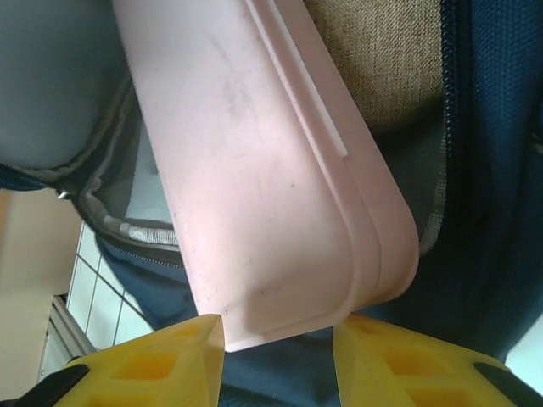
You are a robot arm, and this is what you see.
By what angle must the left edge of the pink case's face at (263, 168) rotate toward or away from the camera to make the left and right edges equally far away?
Turn it 50 degrees toward the camera
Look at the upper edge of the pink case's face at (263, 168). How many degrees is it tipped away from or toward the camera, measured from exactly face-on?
2 degrees toward
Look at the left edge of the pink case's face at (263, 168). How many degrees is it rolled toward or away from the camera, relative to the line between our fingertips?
48 degrees away
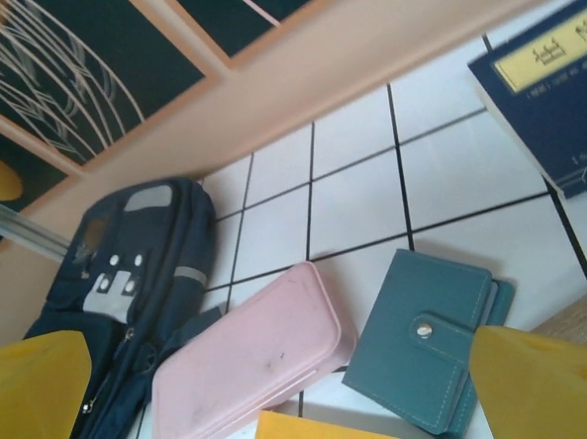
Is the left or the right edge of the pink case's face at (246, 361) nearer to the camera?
Right
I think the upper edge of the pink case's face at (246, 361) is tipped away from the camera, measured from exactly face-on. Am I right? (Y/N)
Y
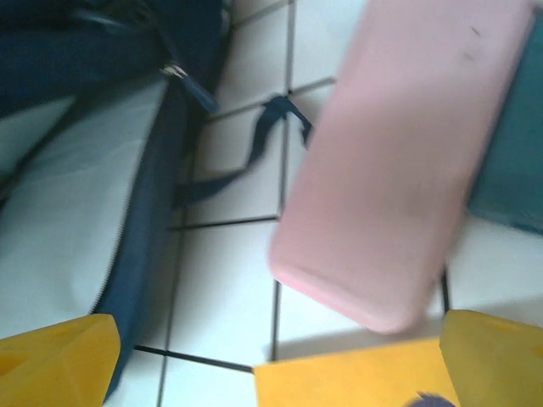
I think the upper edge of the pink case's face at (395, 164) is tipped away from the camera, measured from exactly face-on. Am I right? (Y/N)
Y
